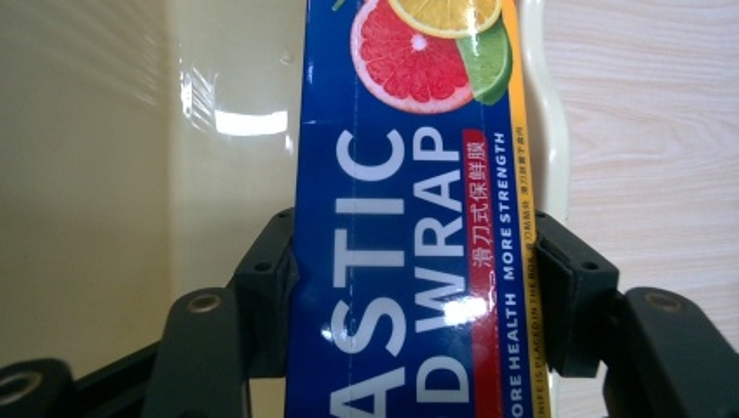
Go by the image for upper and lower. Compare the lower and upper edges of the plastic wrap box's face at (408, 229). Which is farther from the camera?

The upper edge

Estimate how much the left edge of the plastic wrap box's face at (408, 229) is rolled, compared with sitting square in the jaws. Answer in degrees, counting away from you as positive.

-2

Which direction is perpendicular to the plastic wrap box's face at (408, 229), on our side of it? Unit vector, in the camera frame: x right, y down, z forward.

(0.04, -0.21, -0.98)

